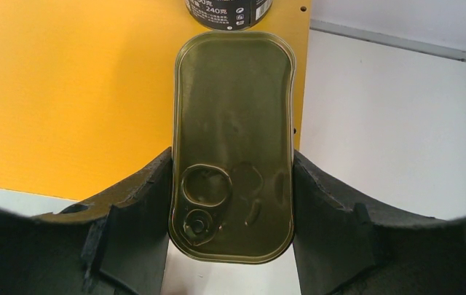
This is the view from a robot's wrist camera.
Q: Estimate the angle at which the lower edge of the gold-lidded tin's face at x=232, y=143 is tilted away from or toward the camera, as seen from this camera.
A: 3° toward the camera
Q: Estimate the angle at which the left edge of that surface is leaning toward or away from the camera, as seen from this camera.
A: 7° away from the camera
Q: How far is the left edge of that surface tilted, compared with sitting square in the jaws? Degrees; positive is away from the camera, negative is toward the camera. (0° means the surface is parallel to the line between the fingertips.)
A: 7
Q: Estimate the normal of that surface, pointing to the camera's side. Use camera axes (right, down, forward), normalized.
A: x=-0.12, y=-0.04, z=-0.99
